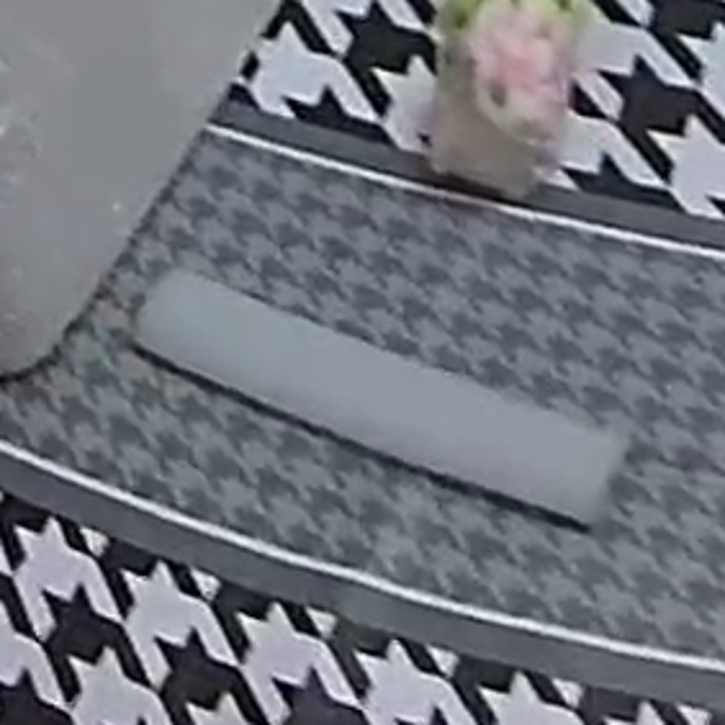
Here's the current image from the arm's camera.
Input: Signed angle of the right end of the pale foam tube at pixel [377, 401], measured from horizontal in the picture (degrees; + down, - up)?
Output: 21
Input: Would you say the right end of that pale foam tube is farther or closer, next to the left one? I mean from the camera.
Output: Closer.
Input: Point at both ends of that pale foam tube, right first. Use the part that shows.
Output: [619, 486] and [142, 299]
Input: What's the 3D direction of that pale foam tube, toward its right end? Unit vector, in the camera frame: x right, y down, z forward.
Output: [0.89, 0.39, -0.25]
